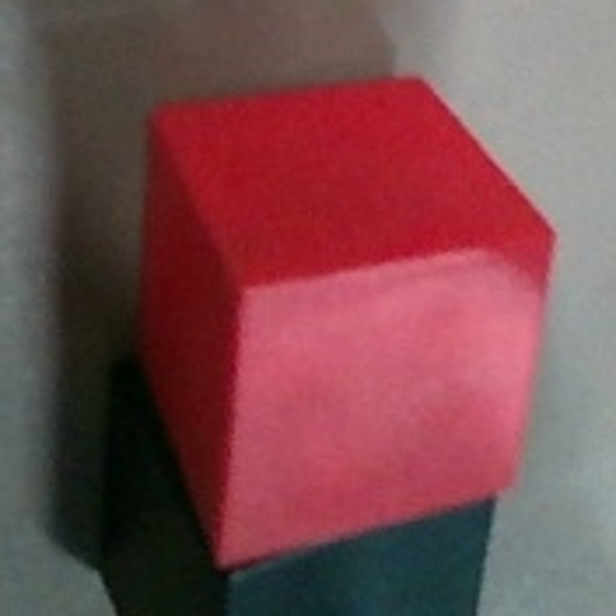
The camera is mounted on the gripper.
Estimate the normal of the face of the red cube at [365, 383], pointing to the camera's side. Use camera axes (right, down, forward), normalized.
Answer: x=0.36, y=0.54, z=-0.76
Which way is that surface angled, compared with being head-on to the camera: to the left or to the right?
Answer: Right.
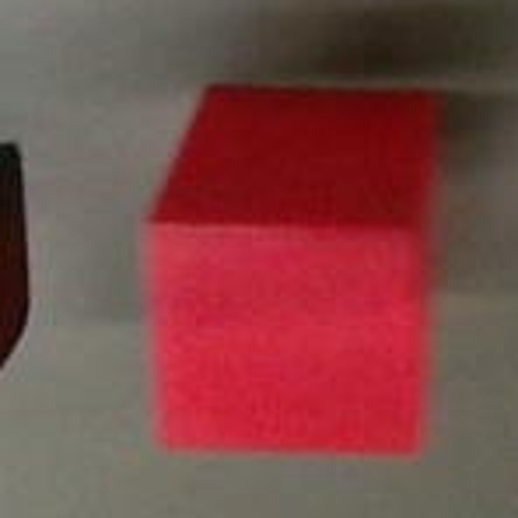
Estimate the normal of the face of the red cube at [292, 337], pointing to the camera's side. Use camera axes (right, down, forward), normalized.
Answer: x=-0.16, y=0.55, z=-0.82
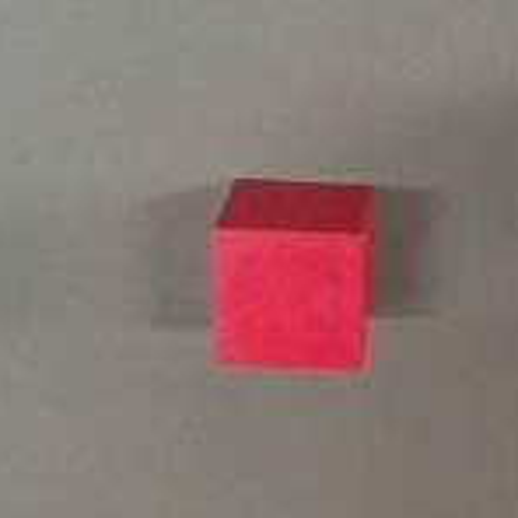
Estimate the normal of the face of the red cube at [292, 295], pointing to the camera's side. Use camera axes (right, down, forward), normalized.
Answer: x=-0.16, y=0.36, z=-0.92
